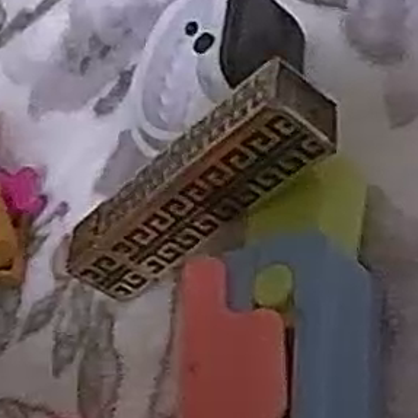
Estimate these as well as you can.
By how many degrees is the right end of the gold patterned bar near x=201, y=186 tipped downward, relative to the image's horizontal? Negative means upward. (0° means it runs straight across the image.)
-39

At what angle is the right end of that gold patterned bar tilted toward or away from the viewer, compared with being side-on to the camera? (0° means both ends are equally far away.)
38 deg toward the viewer

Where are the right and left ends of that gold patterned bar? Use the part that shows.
x=323, y=89 and x=82, y=288

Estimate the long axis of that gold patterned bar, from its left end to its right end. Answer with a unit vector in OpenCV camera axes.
x=0.63, y=-0.48, z=-0.61

